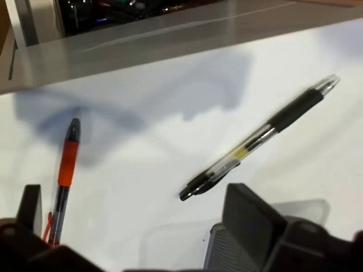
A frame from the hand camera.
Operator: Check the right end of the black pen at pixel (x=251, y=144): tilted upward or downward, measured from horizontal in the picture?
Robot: Up
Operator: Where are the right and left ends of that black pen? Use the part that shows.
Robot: (x=336, y=76) and (x=181, y=200)
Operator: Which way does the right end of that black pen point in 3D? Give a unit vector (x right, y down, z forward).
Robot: (0.74, -0.67, 0.00)
